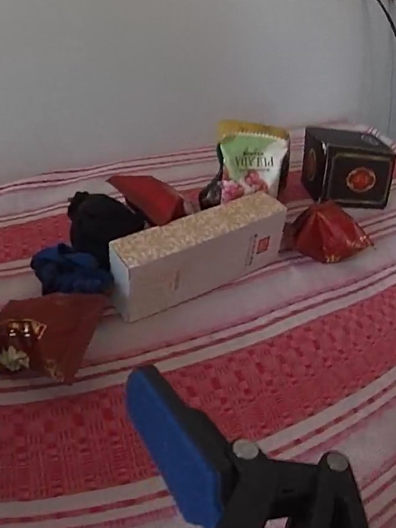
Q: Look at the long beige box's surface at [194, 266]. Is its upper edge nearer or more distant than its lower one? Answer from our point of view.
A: Nearer.
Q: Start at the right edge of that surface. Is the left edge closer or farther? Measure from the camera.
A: Closer.
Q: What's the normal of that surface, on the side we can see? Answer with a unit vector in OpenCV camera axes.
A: [0.57, 0.54, -0.62]
